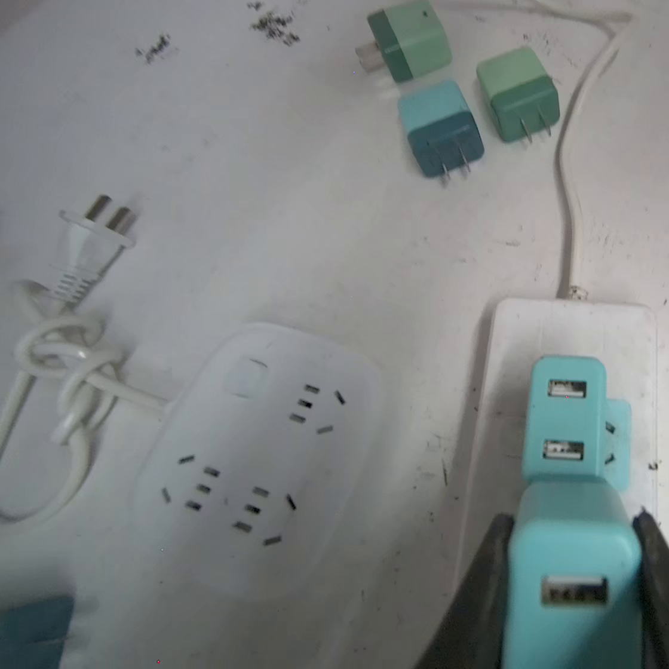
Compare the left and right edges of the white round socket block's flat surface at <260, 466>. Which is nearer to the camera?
right
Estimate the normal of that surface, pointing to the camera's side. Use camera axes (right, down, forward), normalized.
[-0.51, -0.31, -0.80]
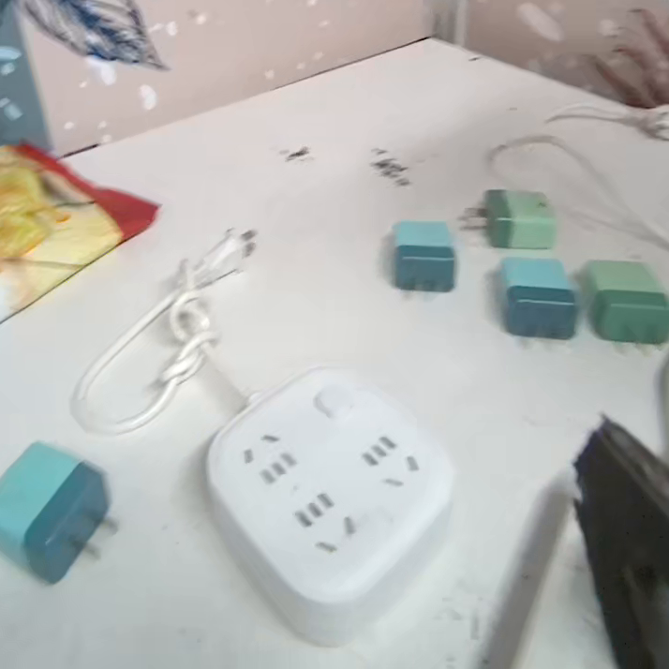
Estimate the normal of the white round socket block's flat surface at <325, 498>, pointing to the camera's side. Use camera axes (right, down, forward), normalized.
[0.00, -0.73, -0.69]
